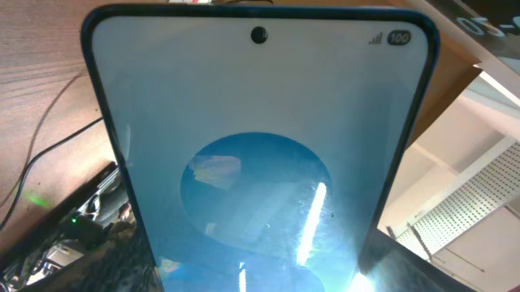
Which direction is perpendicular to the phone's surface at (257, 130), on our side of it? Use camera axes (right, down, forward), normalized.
[0.00, 0.46, -0.89]
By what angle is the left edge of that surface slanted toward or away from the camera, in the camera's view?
1 degree away from the camera
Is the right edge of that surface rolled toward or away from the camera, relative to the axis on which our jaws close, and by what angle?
0 degrees
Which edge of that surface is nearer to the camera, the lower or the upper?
the upper edge
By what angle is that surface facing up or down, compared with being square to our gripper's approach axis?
1 degree down
